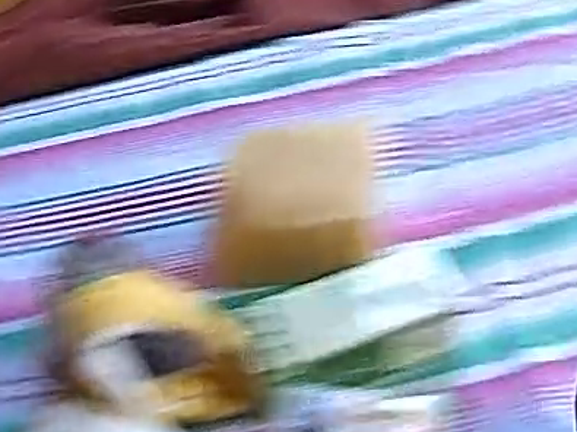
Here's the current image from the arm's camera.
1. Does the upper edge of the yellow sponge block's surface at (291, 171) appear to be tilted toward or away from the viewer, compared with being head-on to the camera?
Away
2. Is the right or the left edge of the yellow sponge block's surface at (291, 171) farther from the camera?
Left
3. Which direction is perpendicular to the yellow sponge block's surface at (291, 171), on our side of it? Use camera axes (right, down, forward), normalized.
(-0.15, -0.63, -0.76)
